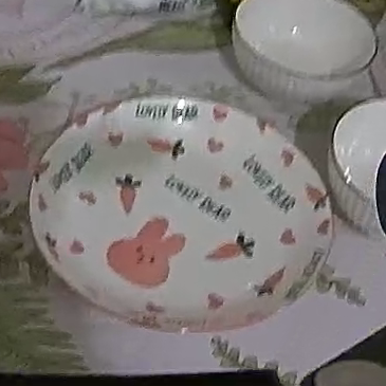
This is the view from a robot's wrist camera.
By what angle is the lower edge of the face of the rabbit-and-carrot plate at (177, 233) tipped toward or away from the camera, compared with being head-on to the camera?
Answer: Toward by 36°
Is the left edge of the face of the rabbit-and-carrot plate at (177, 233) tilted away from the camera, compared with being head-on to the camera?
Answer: No
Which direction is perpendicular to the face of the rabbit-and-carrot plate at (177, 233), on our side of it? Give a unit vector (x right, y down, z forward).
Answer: [0.15, -0.62, -0.77]
